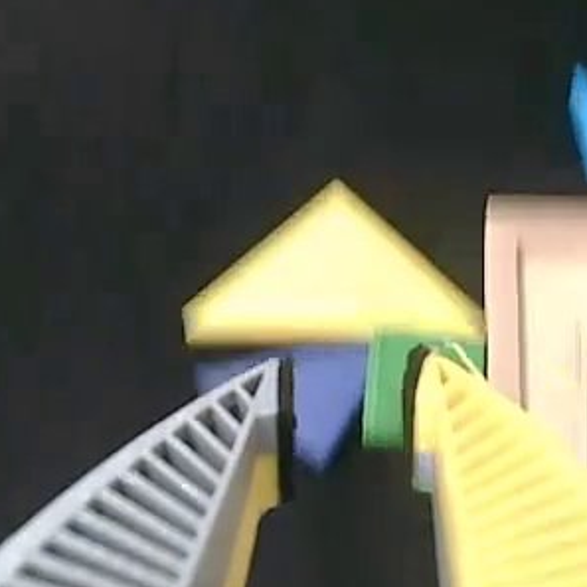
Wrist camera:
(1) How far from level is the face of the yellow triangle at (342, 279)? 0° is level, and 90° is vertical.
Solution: 3°
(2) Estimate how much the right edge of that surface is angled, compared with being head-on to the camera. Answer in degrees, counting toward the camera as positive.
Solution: 2
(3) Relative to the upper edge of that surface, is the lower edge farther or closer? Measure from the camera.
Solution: closer
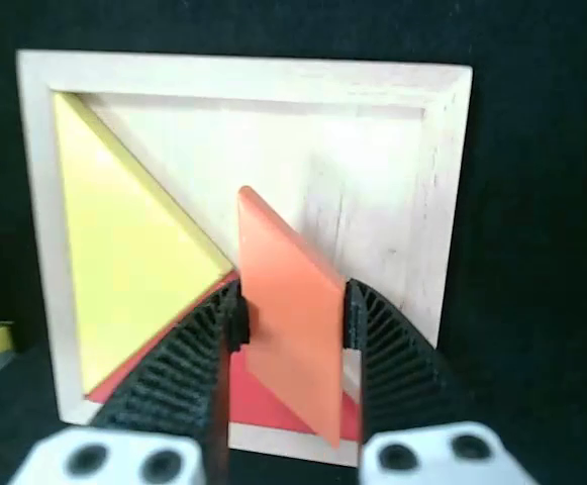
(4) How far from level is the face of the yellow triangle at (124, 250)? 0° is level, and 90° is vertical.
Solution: 1°
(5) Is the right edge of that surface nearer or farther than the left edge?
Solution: nearer
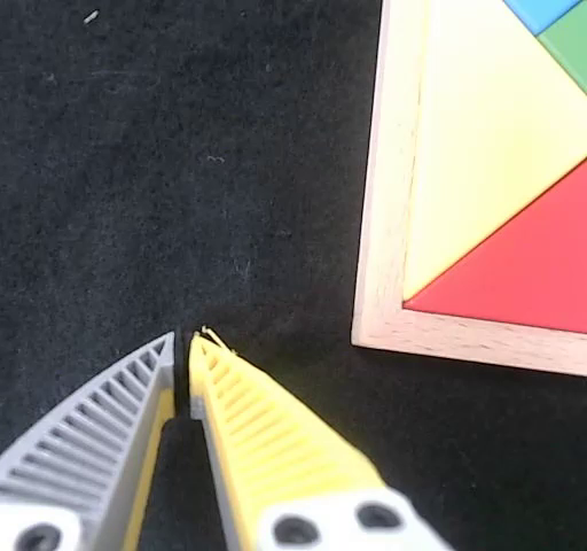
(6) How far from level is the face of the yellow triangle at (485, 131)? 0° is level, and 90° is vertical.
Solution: 0°
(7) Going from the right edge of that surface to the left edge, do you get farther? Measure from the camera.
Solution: no
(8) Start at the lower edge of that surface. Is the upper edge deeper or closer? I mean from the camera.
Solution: deeper
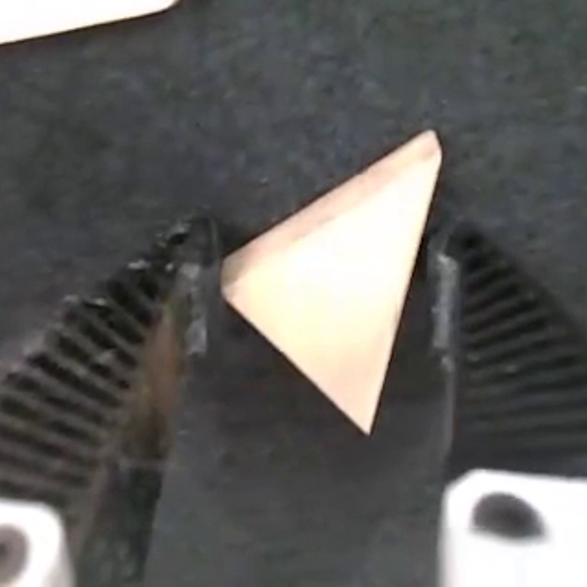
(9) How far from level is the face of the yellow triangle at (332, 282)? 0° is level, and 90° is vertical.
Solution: 6°
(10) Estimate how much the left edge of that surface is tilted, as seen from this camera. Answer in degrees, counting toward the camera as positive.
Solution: 5
